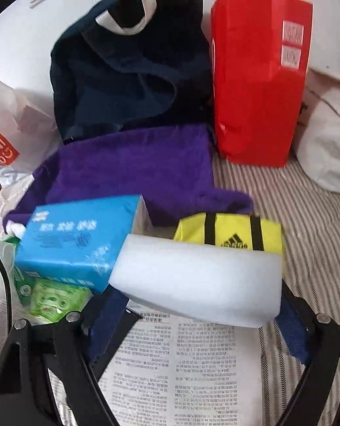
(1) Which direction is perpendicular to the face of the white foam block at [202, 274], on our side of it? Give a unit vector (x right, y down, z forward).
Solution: (-0.20, -0.56, -0.80)
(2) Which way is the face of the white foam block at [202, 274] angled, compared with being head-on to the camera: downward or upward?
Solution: up
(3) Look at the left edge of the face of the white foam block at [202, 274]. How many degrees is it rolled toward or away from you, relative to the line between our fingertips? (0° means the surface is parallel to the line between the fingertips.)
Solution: away by 5°
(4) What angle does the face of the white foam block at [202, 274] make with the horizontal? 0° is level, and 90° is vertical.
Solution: 7°
